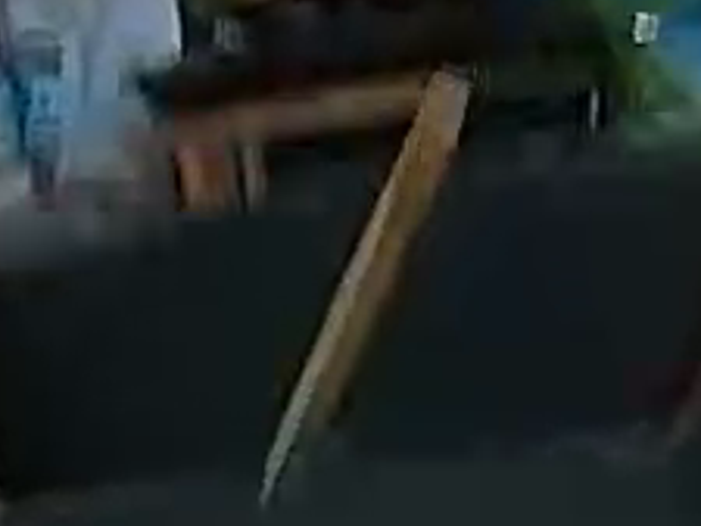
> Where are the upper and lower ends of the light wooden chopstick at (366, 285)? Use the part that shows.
(466, 74) and (271, 499)
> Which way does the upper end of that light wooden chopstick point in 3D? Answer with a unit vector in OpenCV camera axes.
(0.35, -0.83, -0.44)
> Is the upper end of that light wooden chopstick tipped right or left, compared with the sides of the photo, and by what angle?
Right by 25°.
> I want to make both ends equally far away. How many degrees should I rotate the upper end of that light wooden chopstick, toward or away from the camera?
Turn it away from the camera by 27°.
